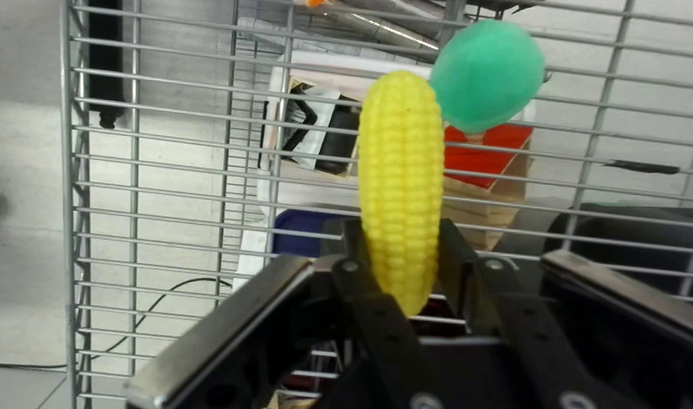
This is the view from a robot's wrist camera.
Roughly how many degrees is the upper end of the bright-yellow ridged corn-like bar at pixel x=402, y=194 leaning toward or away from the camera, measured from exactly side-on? Toward the camera by 7°.
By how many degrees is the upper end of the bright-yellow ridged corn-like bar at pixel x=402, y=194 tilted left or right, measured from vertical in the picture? Left by 1°.
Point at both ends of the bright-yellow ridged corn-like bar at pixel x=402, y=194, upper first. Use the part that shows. x=401, y=71 and x=404, y=316
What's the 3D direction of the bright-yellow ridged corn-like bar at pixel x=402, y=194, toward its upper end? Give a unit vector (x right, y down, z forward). (-0.03, -0.99, -0.14)
